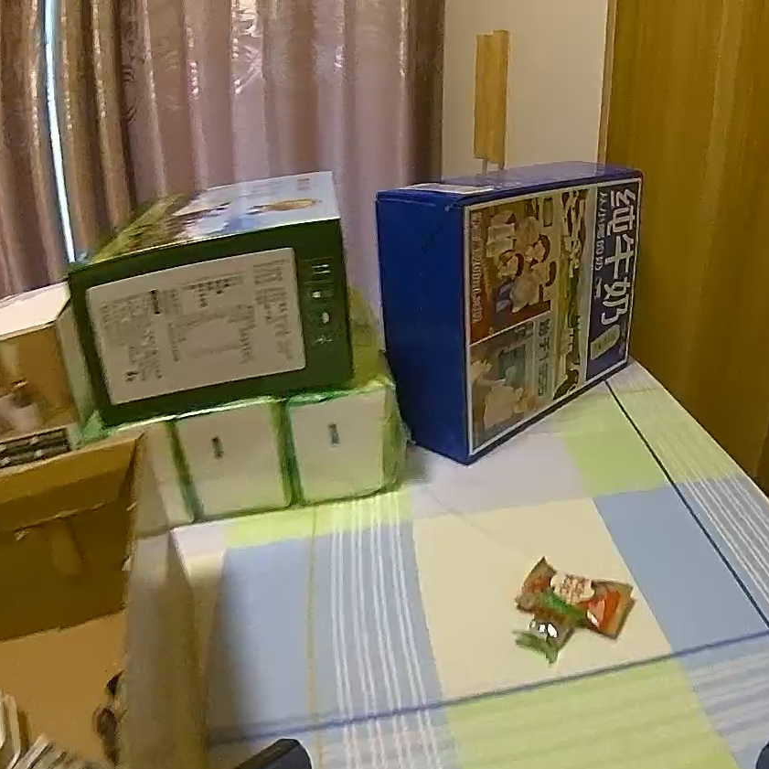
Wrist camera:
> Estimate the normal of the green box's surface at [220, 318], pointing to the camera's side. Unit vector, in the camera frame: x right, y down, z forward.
(0.11, 0.40, -0.91)
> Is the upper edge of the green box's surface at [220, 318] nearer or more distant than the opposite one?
nearer
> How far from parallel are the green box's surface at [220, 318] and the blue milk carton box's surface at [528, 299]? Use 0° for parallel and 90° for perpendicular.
37 deg
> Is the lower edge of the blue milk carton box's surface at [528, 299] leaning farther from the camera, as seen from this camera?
yes
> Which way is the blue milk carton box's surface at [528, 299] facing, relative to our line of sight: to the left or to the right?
right
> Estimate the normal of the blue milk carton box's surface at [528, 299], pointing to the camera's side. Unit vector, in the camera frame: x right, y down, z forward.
(0.68, 0.24, -0.69)
